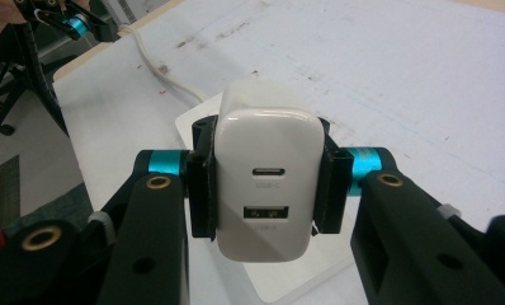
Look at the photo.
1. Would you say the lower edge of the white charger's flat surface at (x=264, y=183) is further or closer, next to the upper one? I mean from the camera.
Further.
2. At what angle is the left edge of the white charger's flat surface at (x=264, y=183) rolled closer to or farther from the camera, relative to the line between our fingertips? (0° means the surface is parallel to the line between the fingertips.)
Farther by 2°.
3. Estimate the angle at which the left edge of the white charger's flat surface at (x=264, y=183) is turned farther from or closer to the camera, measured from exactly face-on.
Closer by 4°.
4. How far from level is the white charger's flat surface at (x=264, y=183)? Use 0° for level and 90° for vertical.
57°.
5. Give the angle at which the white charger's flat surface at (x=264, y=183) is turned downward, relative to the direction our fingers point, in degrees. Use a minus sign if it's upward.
2
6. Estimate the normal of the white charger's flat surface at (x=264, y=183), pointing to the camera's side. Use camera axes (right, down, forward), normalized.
x=0.03, y=0.34, z=-0.94
